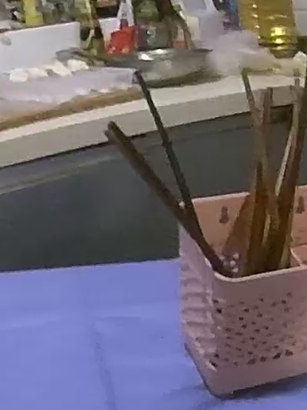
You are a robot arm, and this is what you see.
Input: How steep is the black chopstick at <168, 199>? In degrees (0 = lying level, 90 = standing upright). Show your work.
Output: Ends: lower <227, 276>; upper <106, 125>
Axis, upper to lower (right, down, forward): x=0.54, y=0.64, z=0.54
Up: x=-0.04, y=-0.92, z=-0.38
Result: 55 deg
